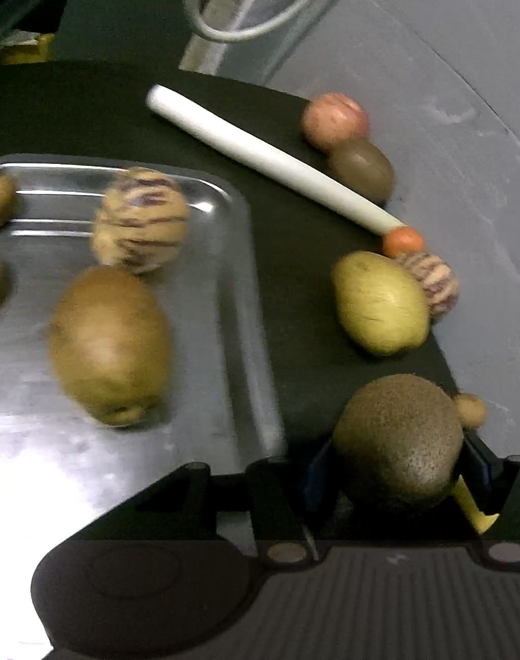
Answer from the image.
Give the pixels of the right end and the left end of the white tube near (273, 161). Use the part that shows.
(398, 236) and (144, 97)
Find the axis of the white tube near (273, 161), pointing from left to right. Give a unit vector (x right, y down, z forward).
x=0.90, y=0.42, z=0.14
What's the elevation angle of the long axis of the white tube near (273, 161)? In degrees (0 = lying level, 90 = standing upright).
0 deg.
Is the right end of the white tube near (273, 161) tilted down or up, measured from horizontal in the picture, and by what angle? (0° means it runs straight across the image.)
Down by 29 deg.
